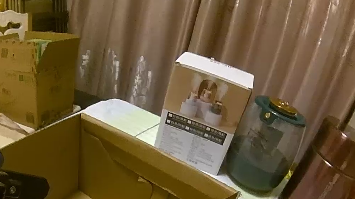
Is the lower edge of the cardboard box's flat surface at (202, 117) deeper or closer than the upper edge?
Deeper.

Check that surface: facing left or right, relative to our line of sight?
Left.

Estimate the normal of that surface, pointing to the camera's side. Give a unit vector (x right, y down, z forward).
x=-0.26, y=0.29, z=-0.92

